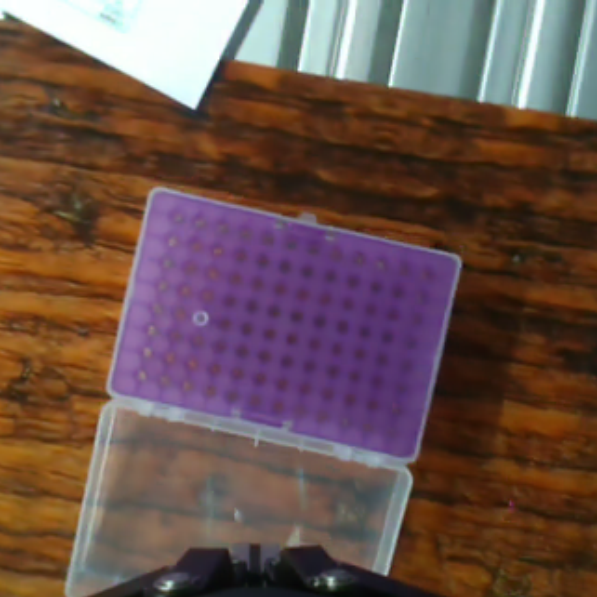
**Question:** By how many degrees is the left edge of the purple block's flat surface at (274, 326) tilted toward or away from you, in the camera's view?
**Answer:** 0°.

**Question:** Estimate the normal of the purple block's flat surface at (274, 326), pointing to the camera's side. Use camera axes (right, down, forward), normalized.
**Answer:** (0.02, -0.01, -1.00)

